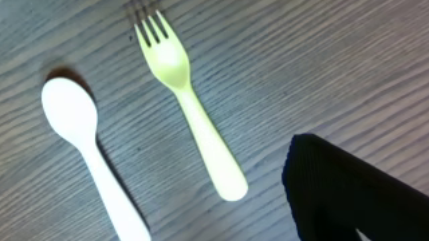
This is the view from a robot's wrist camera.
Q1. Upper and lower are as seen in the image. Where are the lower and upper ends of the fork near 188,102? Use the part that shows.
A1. 238,200 and 145,16

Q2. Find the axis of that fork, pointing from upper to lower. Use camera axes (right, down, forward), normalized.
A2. [0.34, 0.75, 0.57]

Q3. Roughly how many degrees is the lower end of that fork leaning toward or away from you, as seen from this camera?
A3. 33° away from me

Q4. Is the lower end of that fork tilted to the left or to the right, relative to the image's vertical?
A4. To the right

